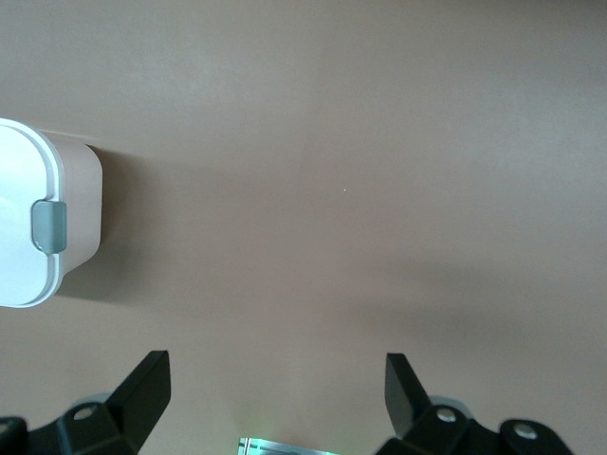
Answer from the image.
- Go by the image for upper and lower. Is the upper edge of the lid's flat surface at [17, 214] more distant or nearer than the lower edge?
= nearer
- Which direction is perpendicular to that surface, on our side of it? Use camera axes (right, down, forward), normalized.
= (-0.01, 0.23, -0.97)
